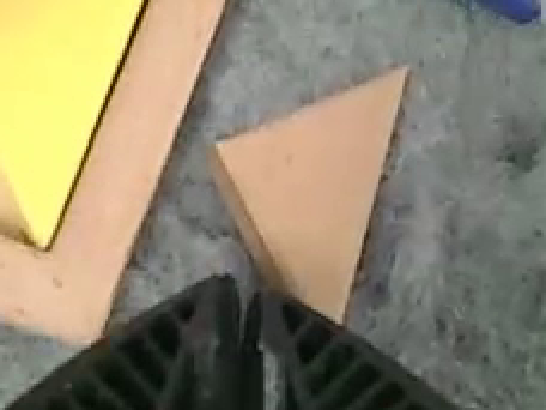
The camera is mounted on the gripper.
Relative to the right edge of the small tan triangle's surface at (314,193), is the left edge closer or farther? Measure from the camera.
closer

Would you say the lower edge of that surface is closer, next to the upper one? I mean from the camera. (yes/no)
yes

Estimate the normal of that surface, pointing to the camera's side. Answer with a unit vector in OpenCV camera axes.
x=0.32, y=-0.13, z=-0.94

